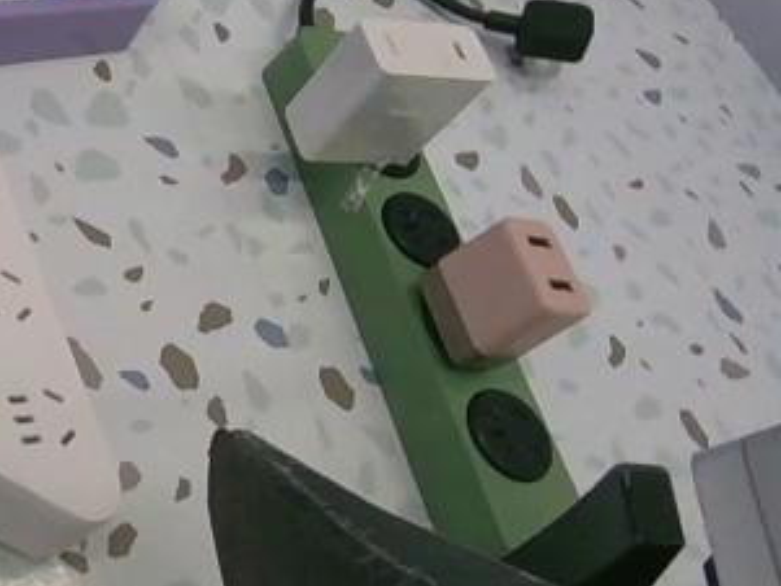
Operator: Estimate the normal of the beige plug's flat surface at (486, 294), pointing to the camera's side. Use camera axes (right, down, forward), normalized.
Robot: (-0.66, -0.06, -0.75)
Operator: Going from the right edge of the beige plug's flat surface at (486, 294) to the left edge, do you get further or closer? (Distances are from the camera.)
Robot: further
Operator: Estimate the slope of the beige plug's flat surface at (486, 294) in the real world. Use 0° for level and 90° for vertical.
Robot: 86°
